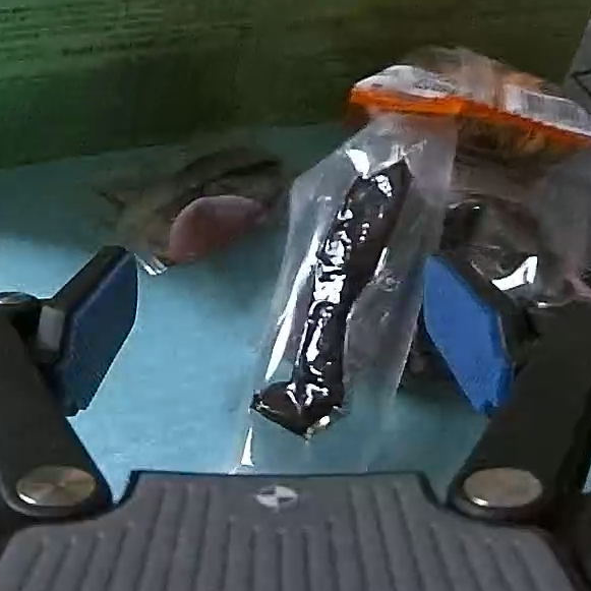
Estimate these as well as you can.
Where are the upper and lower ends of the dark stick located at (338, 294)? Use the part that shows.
(382, 153) and (292, 433)
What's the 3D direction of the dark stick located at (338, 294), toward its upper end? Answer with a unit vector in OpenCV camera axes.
[0.30, -0.90, 0.31]
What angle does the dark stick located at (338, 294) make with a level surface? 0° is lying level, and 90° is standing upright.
21°
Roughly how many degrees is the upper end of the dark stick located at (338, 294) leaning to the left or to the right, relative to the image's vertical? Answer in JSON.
{"direction": "right", "degrees": 18}
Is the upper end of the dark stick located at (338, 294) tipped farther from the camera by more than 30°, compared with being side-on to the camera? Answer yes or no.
No
